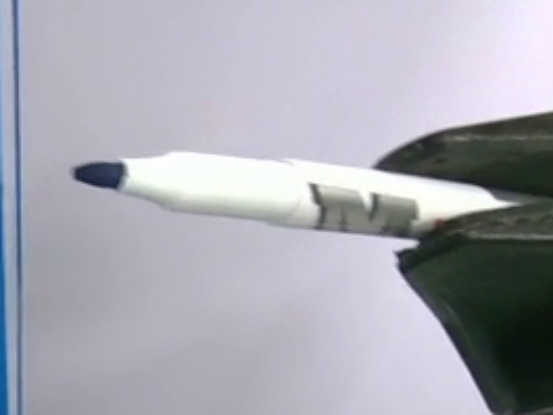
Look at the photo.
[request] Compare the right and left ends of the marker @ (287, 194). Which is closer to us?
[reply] left
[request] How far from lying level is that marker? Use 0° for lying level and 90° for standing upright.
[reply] 34 degrees
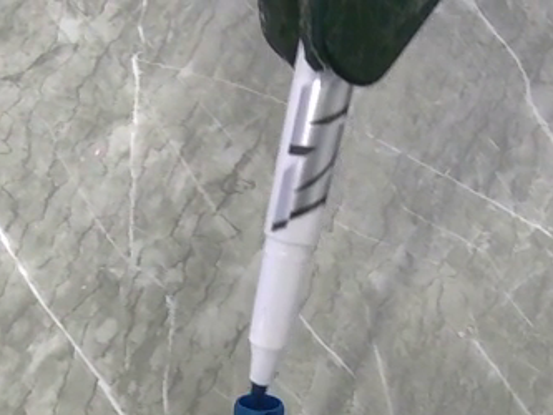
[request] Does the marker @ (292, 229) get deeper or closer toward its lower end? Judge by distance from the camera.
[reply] deeper
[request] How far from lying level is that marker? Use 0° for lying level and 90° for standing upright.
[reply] 43 degrees
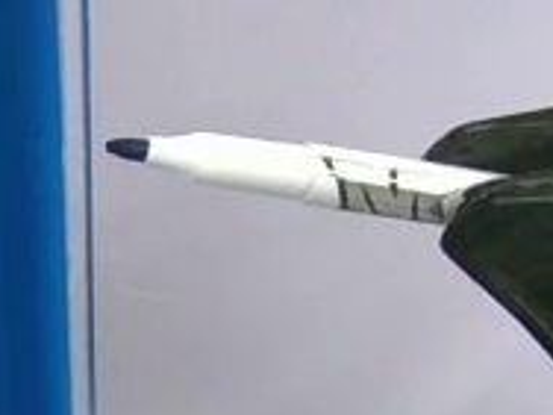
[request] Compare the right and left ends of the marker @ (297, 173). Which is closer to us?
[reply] left
